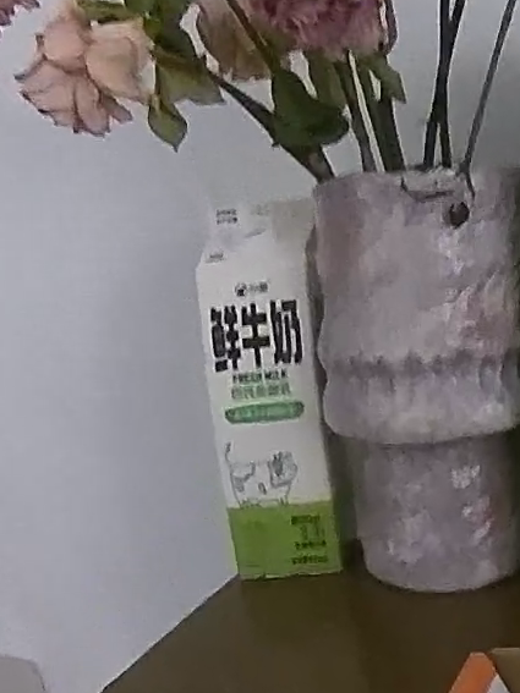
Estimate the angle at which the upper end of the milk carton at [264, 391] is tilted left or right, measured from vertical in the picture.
6 deg left
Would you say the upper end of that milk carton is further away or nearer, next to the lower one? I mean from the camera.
nearer
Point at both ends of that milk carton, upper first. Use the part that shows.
[250, 204] and [290, 578]
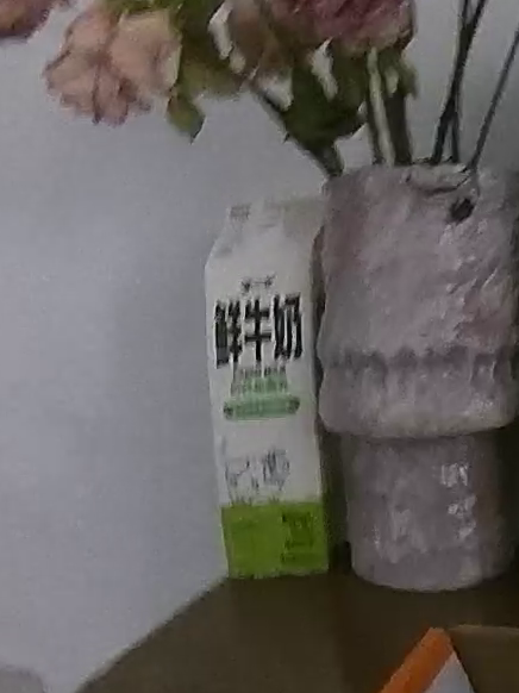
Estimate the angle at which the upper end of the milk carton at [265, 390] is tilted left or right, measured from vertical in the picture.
5 deg left
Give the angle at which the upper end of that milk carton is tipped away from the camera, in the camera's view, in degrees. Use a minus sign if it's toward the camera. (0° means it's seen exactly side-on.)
-5
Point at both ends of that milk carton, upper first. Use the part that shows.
[257, 203] and [288, 577]
